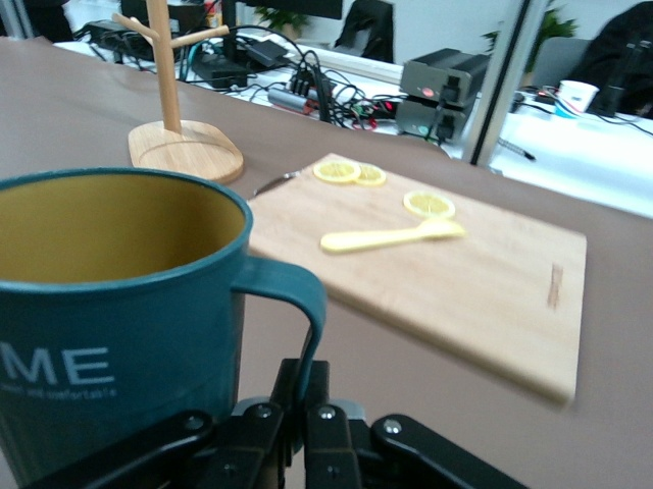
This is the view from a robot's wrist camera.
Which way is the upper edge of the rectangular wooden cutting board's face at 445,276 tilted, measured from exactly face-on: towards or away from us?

away

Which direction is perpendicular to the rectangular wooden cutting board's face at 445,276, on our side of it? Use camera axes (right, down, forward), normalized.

x=0.09, y=-0.81, z=-0.58

